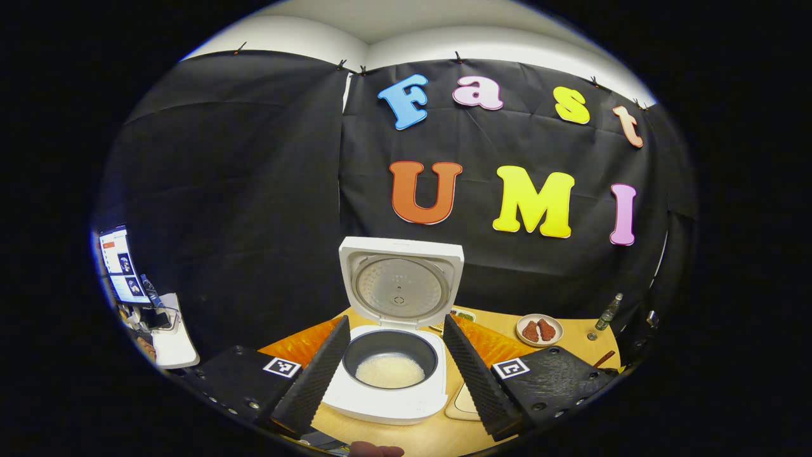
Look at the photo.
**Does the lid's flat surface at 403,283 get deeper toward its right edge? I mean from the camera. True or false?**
False

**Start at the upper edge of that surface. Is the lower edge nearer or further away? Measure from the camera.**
Further away

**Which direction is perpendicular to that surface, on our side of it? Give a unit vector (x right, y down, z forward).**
[-0.14, 0.41, -0.90]

